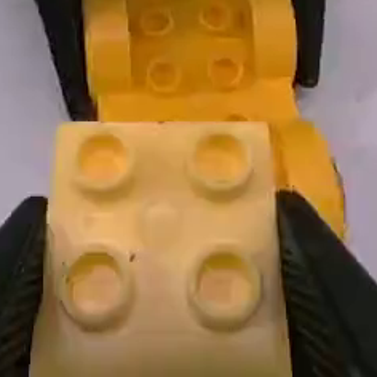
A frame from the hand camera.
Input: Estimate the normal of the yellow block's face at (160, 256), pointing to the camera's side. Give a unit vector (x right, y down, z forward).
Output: [0.02, -0.22, -0.98]
